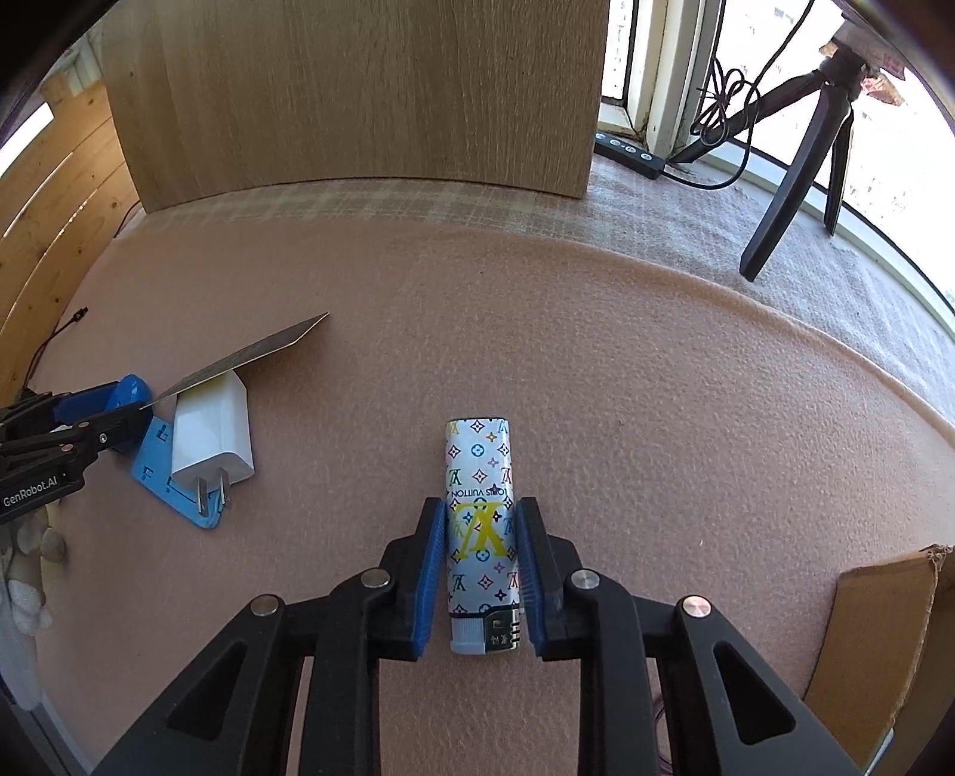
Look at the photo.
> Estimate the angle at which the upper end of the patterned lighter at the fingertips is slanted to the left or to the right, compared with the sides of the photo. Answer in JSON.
{"direction": "none", "degrees": 0}
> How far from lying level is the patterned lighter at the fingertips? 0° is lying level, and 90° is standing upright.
1°
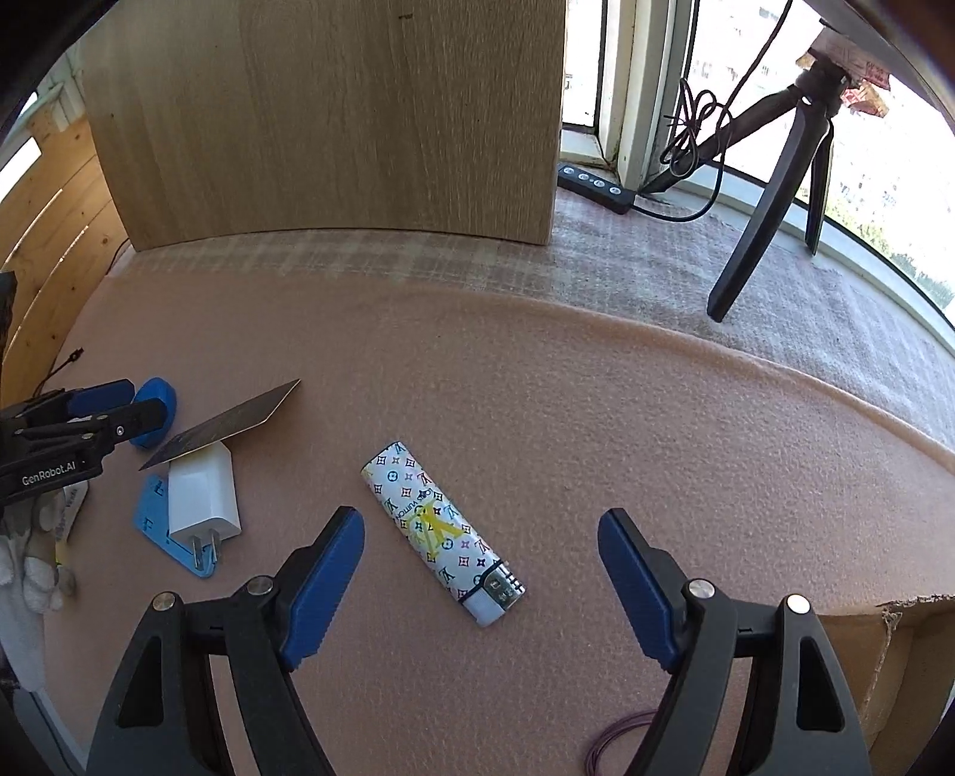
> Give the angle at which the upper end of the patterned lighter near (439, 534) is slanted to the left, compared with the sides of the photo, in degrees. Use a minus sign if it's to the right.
39
